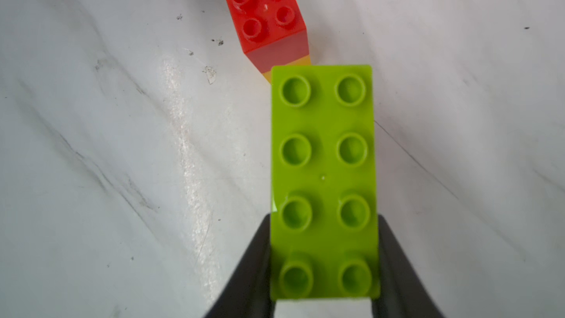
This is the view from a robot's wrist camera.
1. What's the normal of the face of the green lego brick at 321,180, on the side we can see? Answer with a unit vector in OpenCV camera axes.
[-0.17, 0.15, -0.97]
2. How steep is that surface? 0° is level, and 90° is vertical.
7°
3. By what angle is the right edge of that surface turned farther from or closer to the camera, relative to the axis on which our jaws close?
1° closer
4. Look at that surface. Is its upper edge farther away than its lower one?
No
